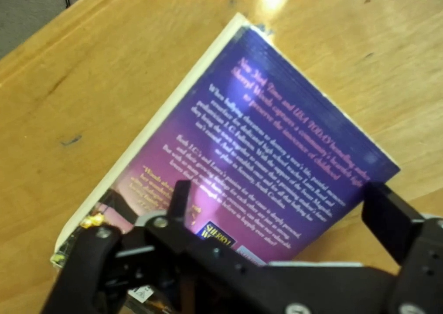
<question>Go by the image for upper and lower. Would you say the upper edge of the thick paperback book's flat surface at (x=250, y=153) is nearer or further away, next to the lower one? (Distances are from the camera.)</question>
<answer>Nearer.</answer>
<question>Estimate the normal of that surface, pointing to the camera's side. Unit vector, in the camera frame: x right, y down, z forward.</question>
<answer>[-0.04, 0.36, -0.93]</answer>
